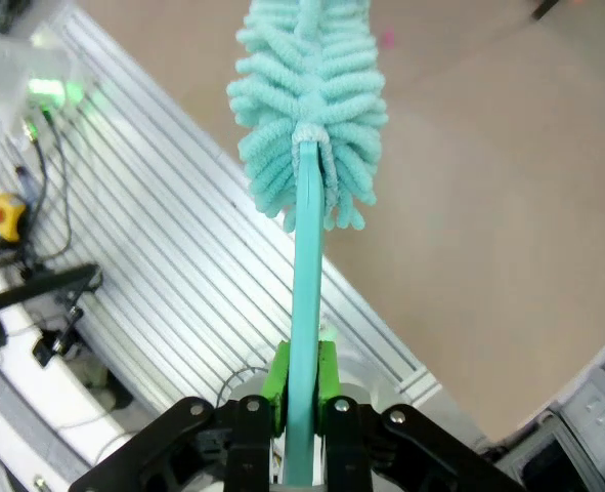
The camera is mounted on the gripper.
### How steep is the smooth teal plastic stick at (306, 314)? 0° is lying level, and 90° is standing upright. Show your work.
Ends: lower (296, 486); upper (311, 142)
Axis, upper to lower (right, down, forward): x=-0.04, y=0.98, z=-0.18
Up: x=-0.15, y=0.18, z=-0.97
Result: 21°.

